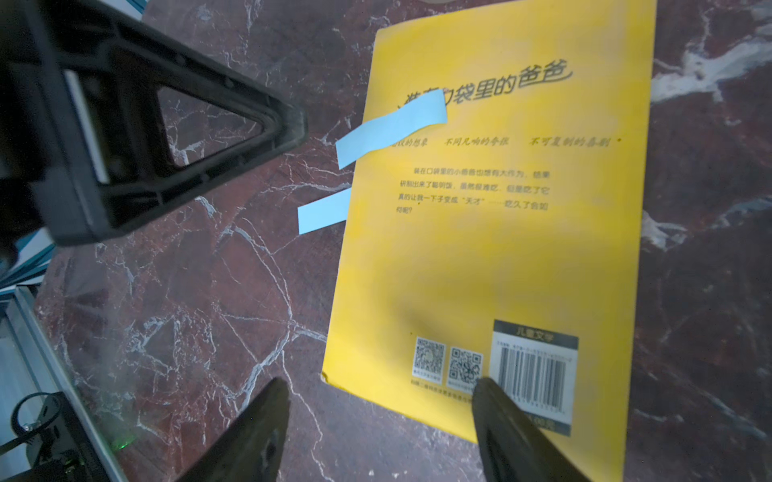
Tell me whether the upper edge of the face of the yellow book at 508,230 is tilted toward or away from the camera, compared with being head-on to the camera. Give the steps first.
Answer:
Normal (right, down, forward): (-0.34, -0.13, -0.93)
Result: Away
